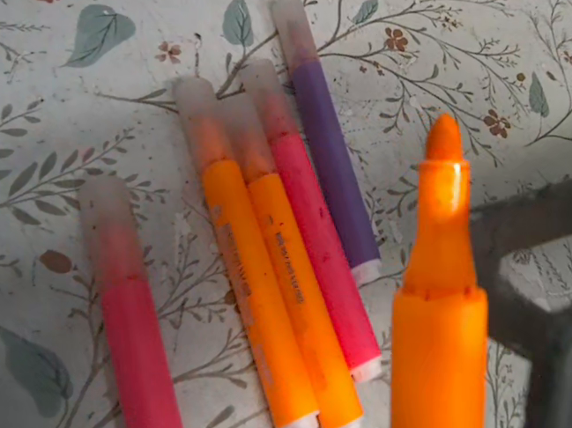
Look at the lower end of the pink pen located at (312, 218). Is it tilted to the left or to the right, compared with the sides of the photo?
right
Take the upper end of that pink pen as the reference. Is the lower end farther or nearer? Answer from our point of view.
nearer
